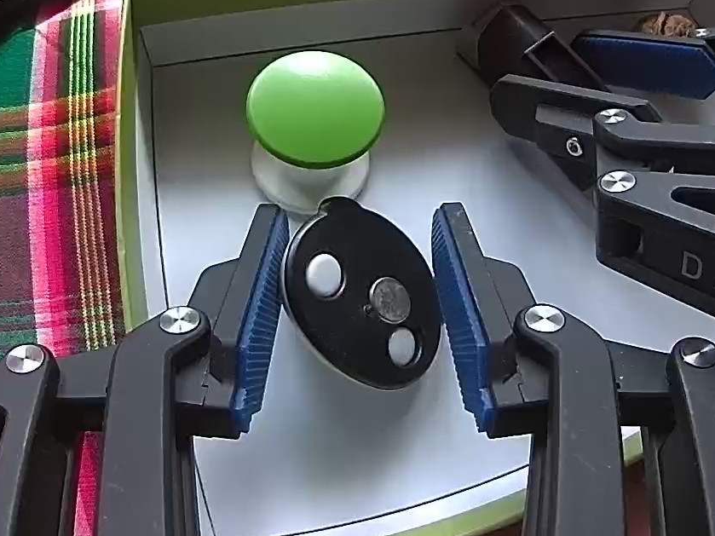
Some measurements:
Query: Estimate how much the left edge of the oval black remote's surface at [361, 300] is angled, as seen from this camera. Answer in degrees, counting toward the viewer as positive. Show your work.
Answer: Normal (right, down, forward): [0.41, -0.35, -0.84]
Result: 26
